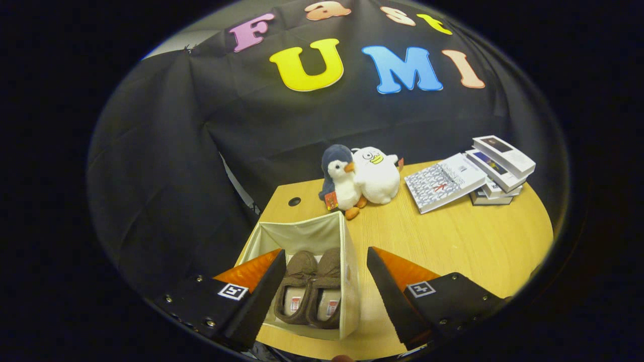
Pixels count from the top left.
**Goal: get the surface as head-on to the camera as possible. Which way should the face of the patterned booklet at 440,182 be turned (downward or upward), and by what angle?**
Turn it 47° down

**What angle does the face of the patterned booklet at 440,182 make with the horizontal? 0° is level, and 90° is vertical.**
15°

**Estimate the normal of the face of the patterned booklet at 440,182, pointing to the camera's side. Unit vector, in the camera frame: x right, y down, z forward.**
[-0.56, -0.73, -0.40]

